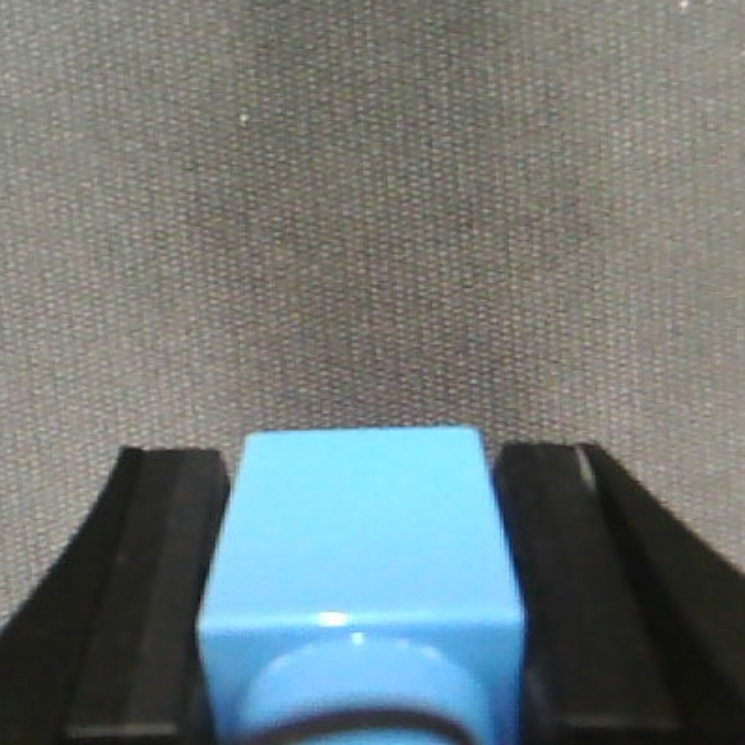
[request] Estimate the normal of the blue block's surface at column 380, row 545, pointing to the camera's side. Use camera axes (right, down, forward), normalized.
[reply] [-0.03, -0.90, -0.44]
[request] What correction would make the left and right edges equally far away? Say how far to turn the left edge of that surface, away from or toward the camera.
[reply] turn it toward the camera by 2 degrees
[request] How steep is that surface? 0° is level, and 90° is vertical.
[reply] 76 degrees
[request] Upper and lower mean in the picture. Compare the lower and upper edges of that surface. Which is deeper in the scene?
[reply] the upper edge
